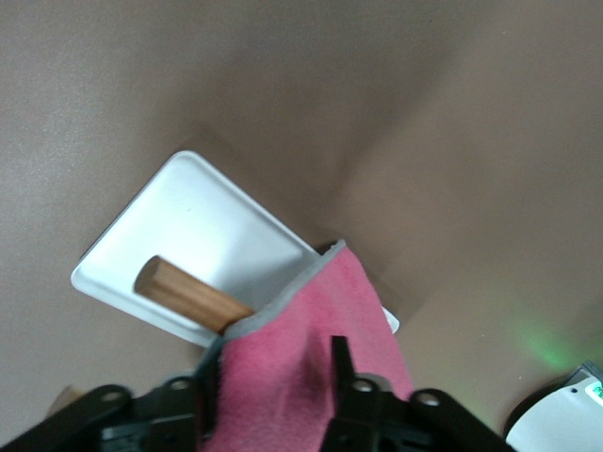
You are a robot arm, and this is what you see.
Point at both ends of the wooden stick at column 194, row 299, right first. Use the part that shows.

column 247, row 324 and column 139, row 272

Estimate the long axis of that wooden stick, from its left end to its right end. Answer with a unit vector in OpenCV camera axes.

x=0.70, y=0.51, z=0.50

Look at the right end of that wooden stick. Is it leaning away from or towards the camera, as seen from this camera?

Away from the camera

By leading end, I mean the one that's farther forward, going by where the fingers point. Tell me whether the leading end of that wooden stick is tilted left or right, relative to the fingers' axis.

Right

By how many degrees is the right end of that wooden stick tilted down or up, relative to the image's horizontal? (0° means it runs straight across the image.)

26 degrees down

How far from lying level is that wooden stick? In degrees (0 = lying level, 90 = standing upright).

2 degrees

